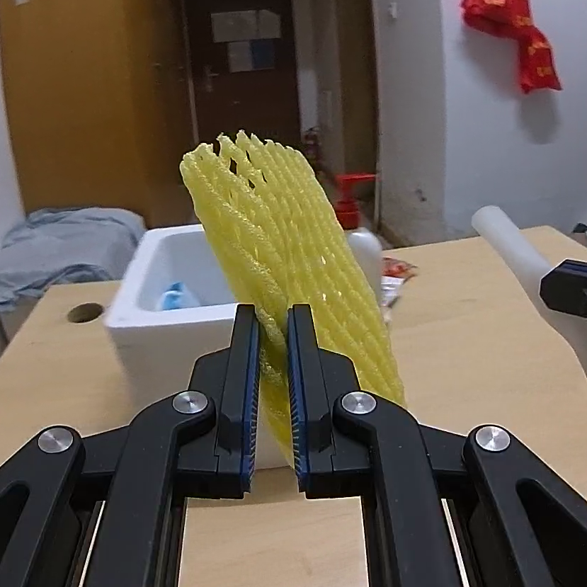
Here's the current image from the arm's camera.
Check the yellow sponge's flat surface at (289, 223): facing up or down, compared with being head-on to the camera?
up
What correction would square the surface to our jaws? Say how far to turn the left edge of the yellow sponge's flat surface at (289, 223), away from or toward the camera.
turn it 36° away from the camera
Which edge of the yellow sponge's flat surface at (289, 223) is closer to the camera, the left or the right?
the left edge
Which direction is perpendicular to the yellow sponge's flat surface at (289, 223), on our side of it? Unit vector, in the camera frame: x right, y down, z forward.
[0.63, -0.36, -0.69]
